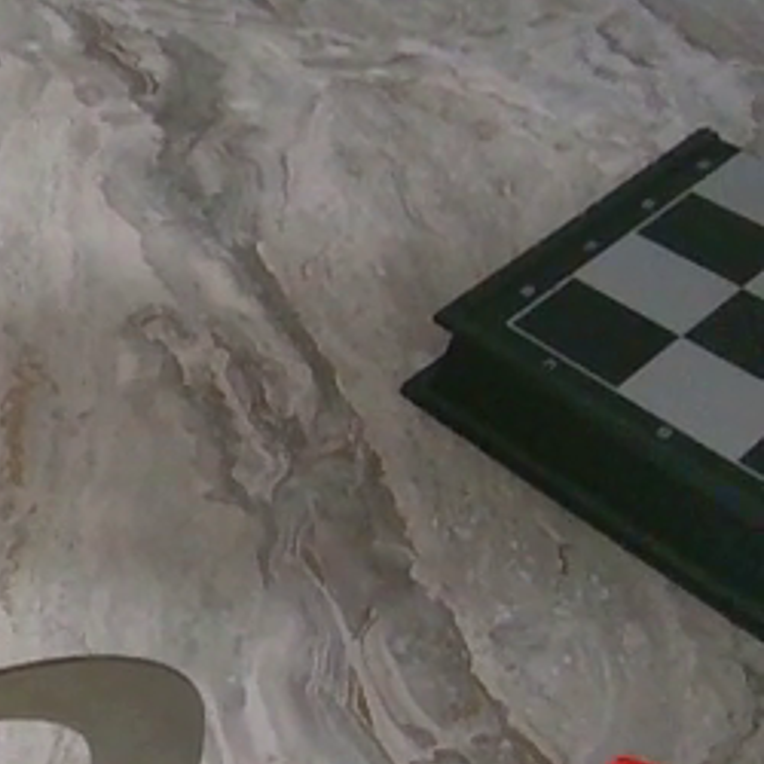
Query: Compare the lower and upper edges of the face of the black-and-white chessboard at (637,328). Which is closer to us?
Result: Lower.
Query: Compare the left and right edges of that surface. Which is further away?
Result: Right.
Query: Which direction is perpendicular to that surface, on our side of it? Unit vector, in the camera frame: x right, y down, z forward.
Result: (0.28, -0.66, -0.69)
